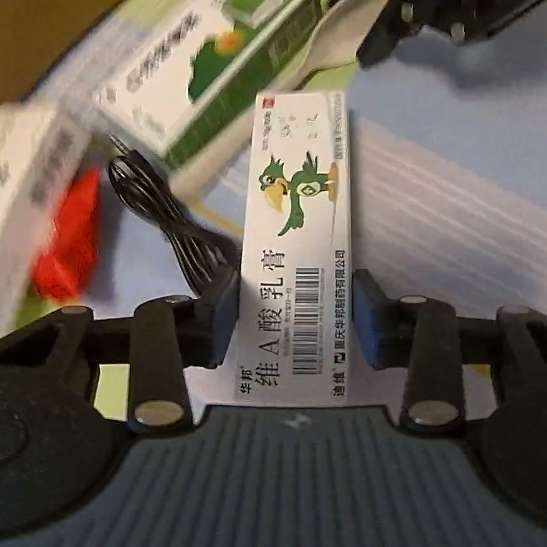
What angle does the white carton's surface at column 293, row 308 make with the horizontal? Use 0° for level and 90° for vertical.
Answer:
1°
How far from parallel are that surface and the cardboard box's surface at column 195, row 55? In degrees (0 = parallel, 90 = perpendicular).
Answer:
1°
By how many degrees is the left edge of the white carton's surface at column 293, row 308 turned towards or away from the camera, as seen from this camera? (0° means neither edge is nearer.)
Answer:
7° away from the camera
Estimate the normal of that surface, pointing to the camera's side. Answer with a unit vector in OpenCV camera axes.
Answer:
[-0.16, -0.21, -0.96]
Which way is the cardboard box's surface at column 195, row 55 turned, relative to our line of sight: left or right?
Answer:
left
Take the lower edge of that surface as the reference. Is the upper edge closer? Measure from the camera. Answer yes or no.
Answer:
no
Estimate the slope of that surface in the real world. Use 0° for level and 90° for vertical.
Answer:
0°
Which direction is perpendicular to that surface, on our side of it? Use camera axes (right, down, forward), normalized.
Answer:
[-0.17, -0.20, -0.96]
